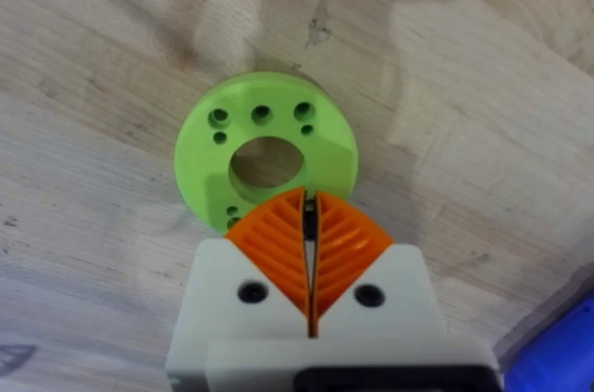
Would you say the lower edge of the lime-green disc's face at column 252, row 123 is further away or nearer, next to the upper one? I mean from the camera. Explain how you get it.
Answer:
Normal (right, down, forward): x=0.10, y=0.51, z=-0.86
Result: Further away
